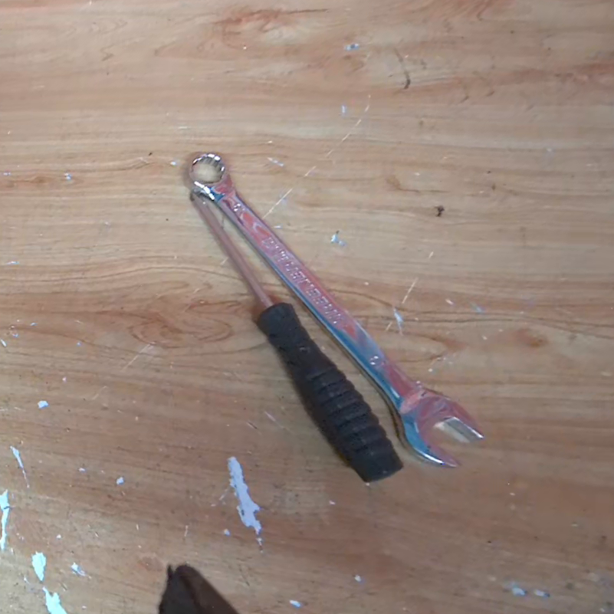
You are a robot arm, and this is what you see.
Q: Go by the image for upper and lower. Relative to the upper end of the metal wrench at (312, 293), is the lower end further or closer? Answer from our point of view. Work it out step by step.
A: Ends: lower (465, 461); upper (191, 161)
Axis, upper to lower (right, down, forward): x=0.62, y=0.77, z=-0.16
Result: closer
